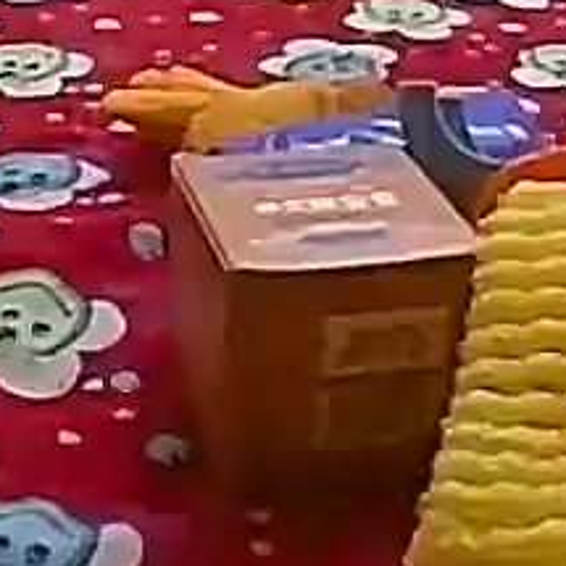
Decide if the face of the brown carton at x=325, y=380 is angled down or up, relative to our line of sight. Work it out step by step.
Normal (right, down, forward): (0.23, 0.41, -0.89)
Result: down
